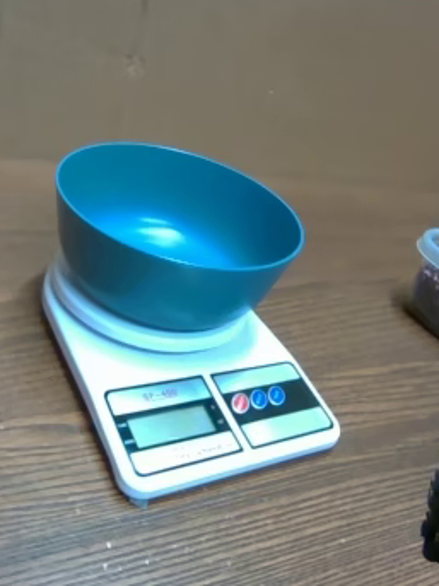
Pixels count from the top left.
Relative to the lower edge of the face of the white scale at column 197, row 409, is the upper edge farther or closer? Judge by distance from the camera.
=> farther
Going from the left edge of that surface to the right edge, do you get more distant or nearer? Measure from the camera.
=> more distant
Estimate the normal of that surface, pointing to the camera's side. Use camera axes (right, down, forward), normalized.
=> [0.35, -0.73, -0.59]
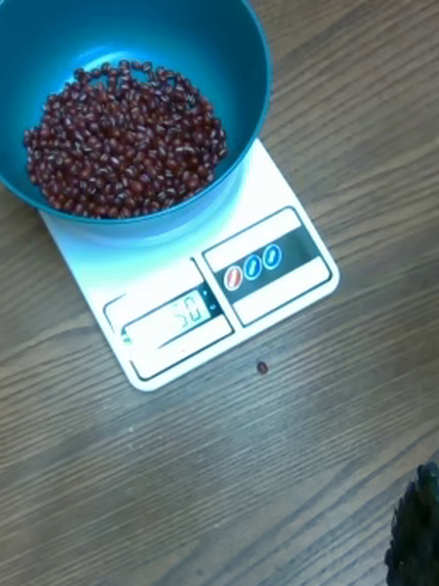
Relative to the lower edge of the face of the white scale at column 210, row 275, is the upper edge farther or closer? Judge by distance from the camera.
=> farther
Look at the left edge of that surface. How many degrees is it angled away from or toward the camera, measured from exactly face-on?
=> toward by 6 deg
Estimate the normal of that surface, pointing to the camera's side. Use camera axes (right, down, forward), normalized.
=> [0.11, -0.13, -0.98]
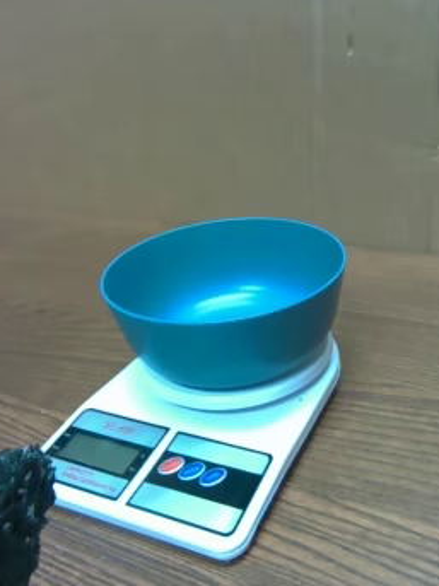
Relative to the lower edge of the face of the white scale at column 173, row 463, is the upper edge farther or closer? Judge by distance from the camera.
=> farther
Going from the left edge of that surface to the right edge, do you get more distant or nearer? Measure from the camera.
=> nearer
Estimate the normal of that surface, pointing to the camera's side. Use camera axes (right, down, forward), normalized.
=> [-0.17, -0.83, -0.53]
